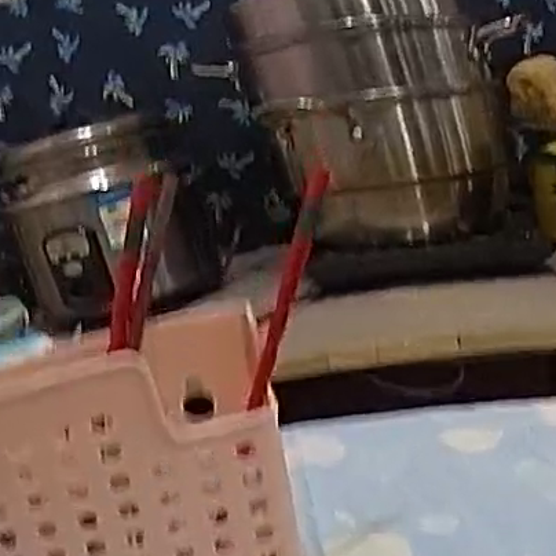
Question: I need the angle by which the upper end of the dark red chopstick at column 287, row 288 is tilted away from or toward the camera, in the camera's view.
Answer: 8° away

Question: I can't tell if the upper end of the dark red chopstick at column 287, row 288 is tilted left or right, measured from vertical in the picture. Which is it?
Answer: Right

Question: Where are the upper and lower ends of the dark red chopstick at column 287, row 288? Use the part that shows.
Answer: column 321, row 166 and column 252, row 412

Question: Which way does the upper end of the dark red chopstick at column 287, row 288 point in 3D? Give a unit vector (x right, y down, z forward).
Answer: x=0.27, y=-0.95, z=0.14

